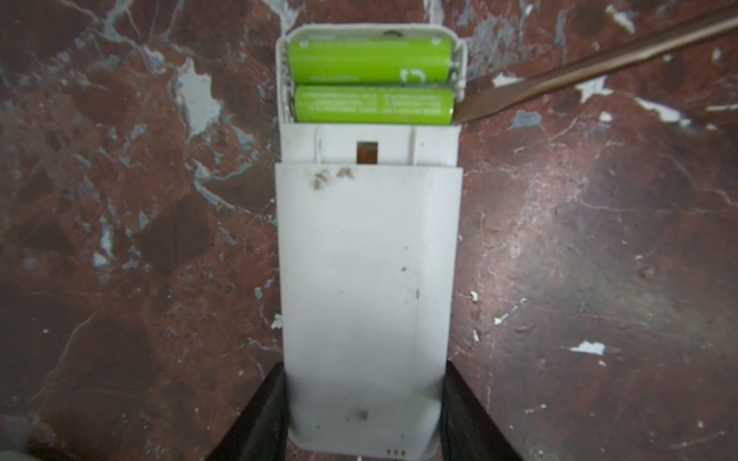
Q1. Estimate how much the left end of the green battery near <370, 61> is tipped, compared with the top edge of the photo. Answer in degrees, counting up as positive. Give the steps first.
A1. Ends: left <289, 63>; right <452, 59>
Result: -1

